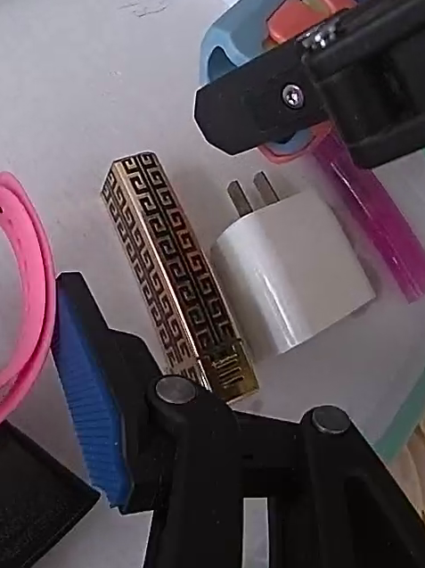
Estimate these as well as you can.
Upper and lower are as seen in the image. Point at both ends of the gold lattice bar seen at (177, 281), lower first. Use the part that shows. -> (226, 405) and (121, 158)
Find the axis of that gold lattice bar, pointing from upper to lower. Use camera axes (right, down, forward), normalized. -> [0.42, 0.89, -0.18]
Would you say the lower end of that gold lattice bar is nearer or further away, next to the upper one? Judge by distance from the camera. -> nearer
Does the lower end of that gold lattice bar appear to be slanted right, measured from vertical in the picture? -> yes
